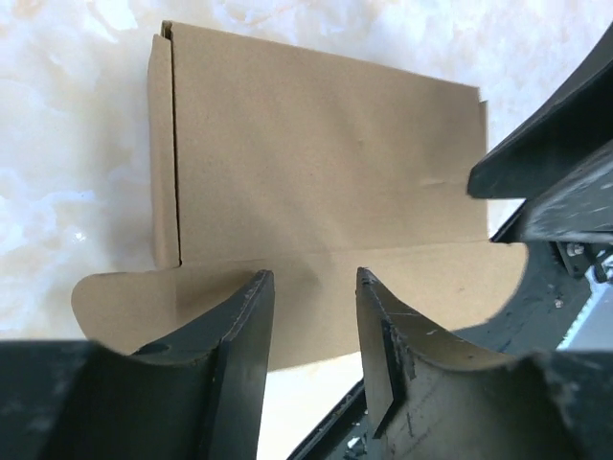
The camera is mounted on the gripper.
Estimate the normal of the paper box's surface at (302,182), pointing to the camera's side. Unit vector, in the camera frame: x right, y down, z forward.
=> [0.46, -0.03, -0.89]
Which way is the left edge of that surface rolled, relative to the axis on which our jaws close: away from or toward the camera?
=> Toward the camera
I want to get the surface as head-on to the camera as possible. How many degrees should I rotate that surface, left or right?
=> Turn it left by 27°
